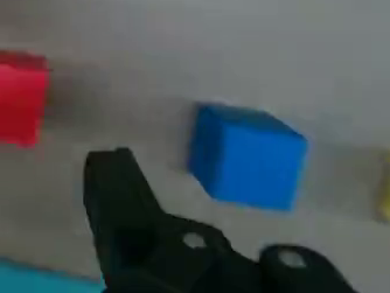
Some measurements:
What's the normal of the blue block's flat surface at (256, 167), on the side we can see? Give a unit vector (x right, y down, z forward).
x=0.29, y=0.35, z=-0.89

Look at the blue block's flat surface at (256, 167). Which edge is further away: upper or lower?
lower

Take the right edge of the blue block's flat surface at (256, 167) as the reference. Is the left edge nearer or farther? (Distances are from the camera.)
nearer

